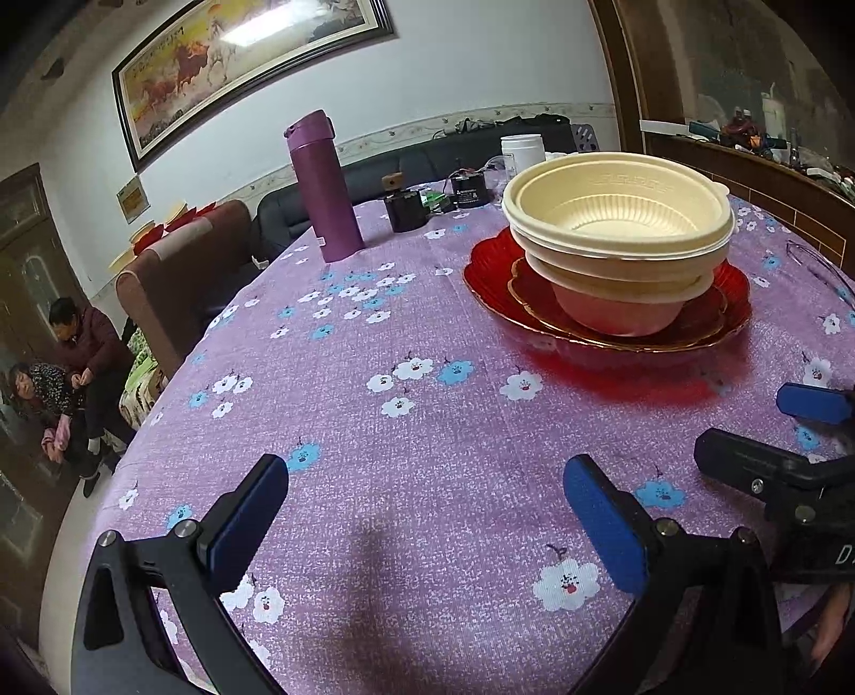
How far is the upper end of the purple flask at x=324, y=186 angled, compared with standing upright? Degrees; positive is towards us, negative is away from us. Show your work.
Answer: Ends: upper x=303, y=115; lower x=346, y=257
Axis, lower to upper (right, down, forward): [-0.23, -0.84, -0.48]
Up: [-0.22, -0.82, -0.53]
Result: -4
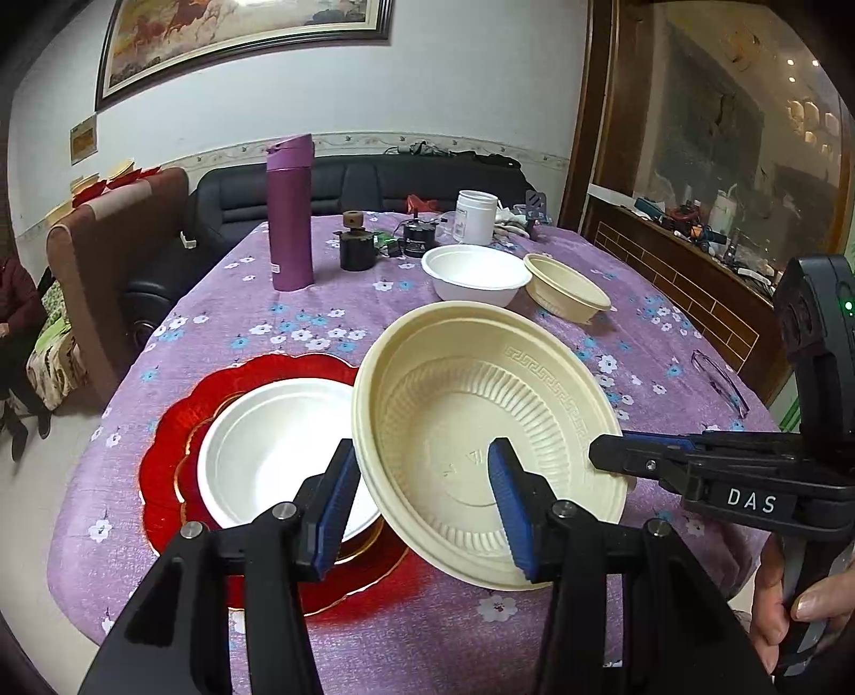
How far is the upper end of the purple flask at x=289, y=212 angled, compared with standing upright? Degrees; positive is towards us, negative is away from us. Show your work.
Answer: Ends: upper x=290, y=135; lower x=293, y=290
Axis, lower to upper (right, down, forward): [0.07, -0.87, -0.49]
Up: [0.09, -0.81, -0.58]
Result: -6
